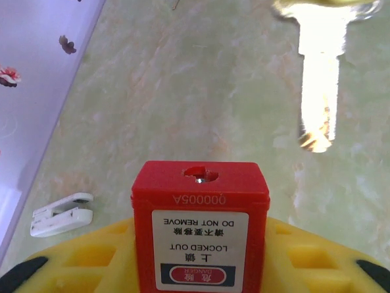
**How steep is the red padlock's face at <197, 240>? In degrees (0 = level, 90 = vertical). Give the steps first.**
Normal (right, down, forward): (-0.04, 0.33, -0.94)
Up: (-0.50, -0.35, -0.79)
Result: 49°.

